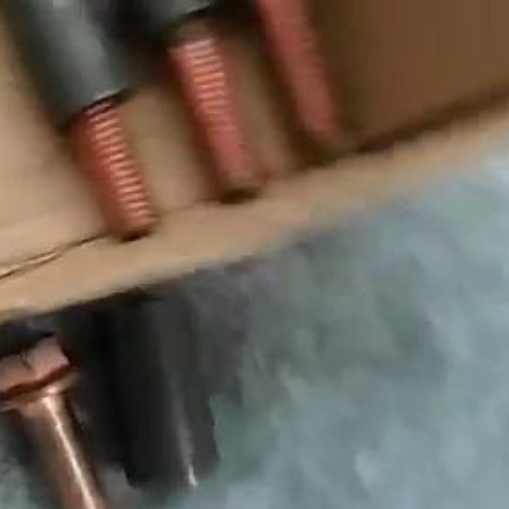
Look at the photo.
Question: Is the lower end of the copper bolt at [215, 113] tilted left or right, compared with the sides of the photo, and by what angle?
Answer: right by 18 degrees

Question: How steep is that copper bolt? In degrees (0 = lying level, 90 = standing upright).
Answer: 3 degrees

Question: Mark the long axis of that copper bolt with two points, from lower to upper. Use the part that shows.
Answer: [243, 198] and [185, 23]

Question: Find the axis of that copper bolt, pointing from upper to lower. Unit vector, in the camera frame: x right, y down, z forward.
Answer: x=0.33, y=0.94, z=0.07

